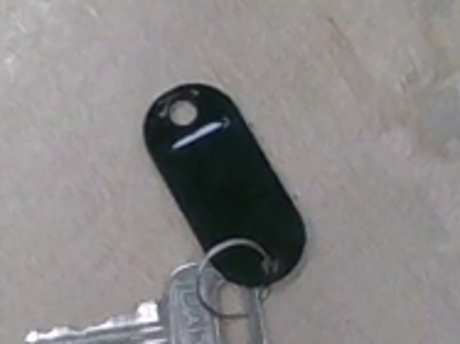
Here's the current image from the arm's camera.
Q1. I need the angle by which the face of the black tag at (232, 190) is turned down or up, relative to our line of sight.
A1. 13 degrees up

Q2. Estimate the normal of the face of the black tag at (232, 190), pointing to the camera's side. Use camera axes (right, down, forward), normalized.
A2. (-0.03, -0.25, -0.97)

